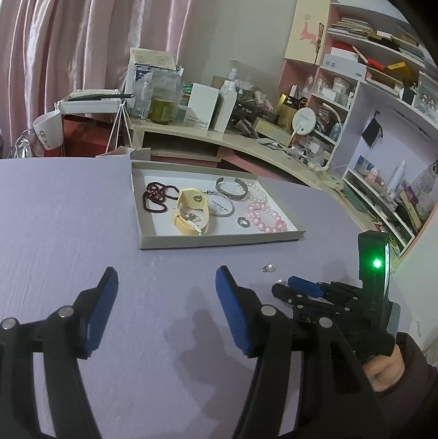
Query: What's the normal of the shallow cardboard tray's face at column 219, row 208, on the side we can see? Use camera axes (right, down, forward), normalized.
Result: (0.34, -0.73, -0.59)
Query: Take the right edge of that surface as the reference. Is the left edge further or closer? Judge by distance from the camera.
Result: closer
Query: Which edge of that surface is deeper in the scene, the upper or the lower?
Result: the upper edge
